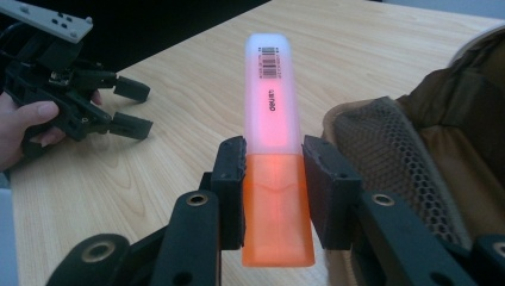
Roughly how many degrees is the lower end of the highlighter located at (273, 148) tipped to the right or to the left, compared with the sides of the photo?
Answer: 1° right
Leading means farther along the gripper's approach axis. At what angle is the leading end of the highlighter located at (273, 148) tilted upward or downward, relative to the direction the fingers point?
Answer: 40° up
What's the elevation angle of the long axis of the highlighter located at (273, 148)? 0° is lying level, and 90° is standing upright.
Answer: 13°
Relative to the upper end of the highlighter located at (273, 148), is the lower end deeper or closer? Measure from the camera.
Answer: closer
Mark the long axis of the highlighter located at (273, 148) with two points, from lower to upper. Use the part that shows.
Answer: (276, 266) and (270, 32)
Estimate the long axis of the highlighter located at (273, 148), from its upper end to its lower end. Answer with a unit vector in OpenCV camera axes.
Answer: (-0.02, 0.85, -0.52)
